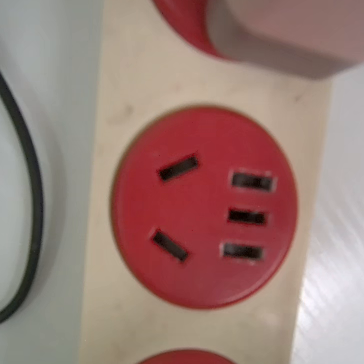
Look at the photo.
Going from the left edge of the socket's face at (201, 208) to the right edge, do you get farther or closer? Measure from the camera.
Farther
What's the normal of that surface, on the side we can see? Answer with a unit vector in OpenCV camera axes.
(0.10, -0.05, -0.99)
